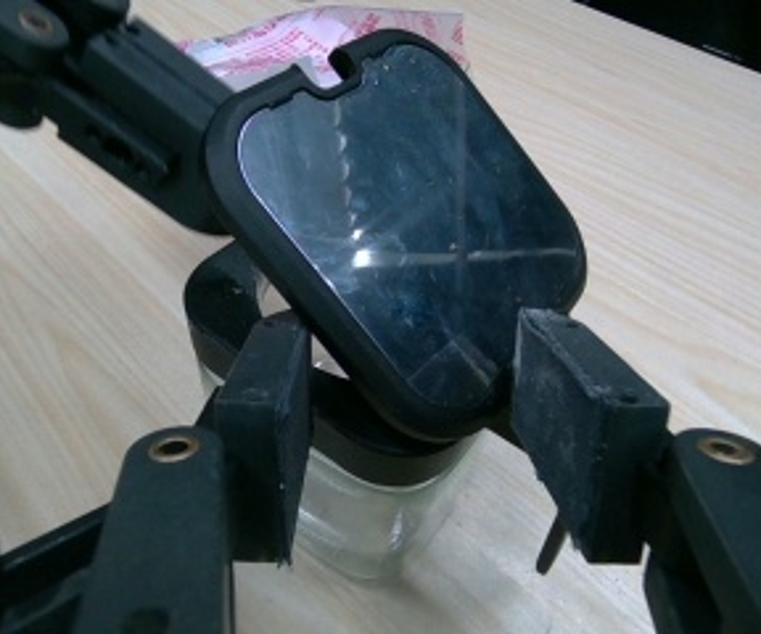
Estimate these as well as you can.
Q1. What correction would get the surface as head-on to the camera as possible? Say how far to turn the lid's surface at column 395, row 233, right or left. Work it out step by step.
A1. Normal (right, down, forward): [0.45, -0.20, -0.87]
Result: Turn it left by 30°

